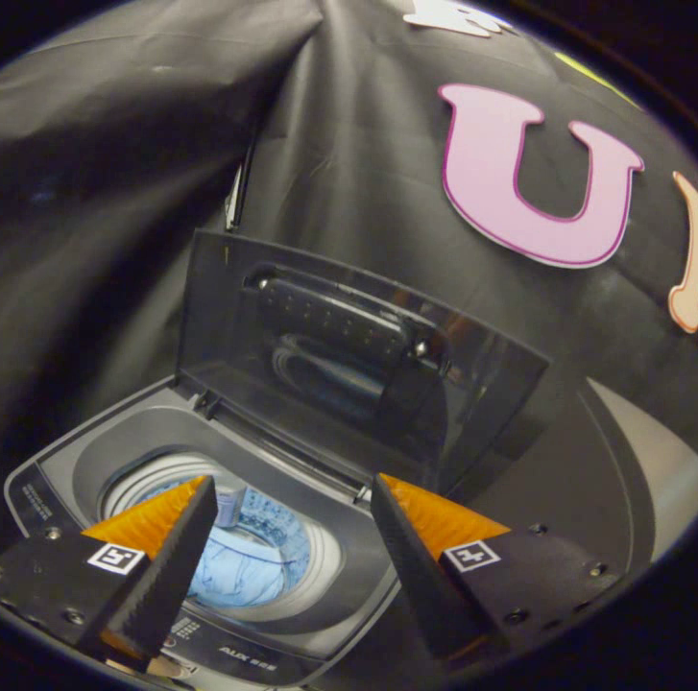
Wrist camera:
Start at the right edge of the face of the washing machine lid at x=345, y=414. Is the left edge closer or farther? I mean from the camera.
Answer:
Farther.
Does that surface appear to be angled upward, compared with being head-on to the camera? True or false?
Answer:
False.
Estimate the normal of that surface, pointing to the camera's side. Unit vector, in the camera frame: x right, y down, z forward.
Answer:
[-0.32, 0.32, -0.89]
